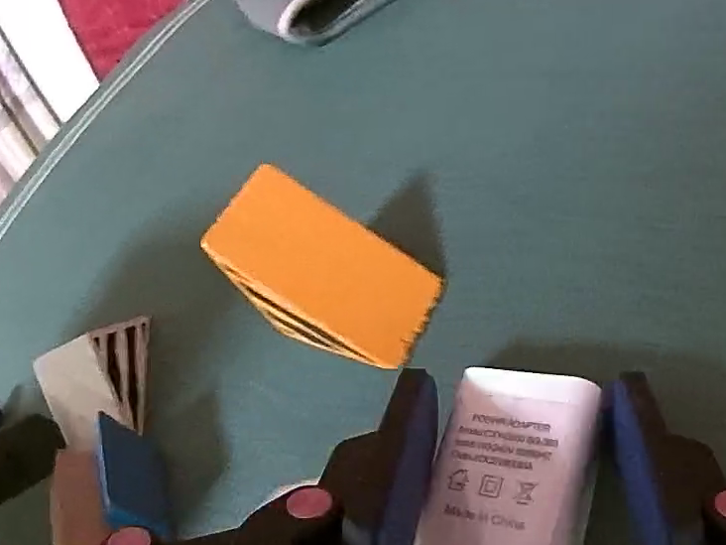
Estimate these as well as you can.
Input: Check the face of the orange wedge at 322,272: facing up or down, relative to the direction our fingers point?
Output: Up.
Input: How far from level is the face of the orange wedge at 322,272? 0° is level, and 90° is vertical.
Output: 46 deg.
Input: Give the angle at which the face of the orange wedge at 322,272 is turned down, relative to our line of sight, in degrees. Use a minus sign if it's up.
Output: -14
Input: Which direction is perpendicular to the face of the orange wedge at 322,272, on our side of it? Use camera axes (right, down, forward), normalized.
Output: (0.22, -0.24, -0.94)
